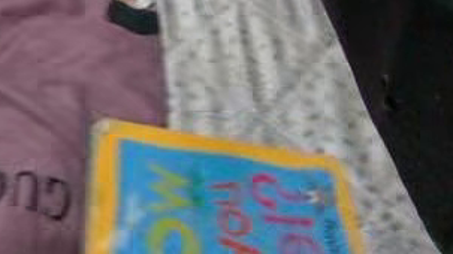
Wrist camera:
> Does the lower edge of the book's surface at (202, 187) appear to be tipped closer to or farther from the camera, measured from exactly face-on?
closer to the camera
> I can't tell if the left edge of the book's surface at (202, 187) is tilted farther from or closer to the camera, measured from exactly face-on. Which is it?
closer to the camera
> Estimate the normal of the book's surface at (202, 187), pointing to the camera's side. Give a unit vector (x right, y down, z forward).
(0.34, -0.49, -0.80)
